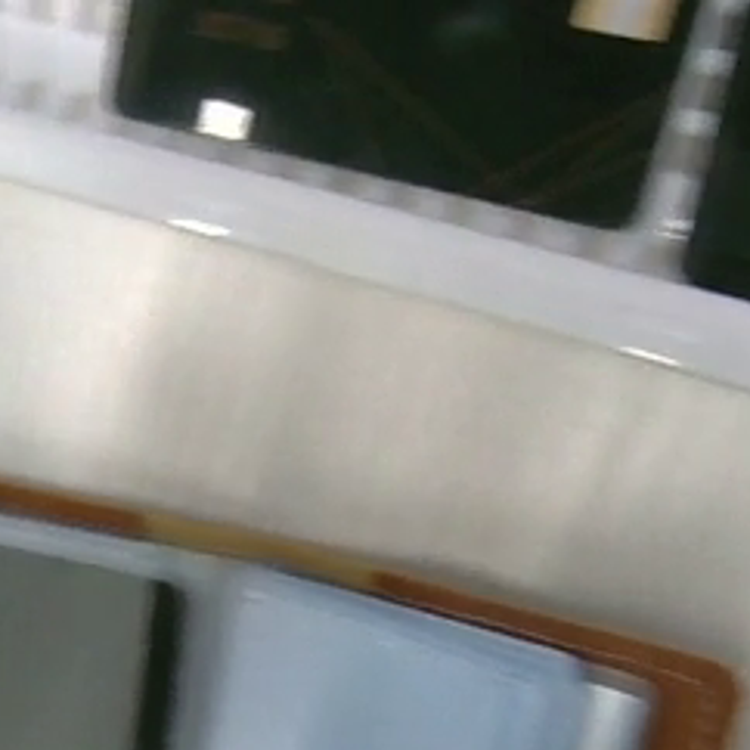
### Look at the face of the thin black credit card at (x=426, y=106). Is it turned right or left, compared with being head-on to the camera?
Left.

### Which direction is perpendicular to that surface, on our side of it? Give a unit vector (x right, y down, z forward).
x=-0.34, y=-0.05, z=-0.94

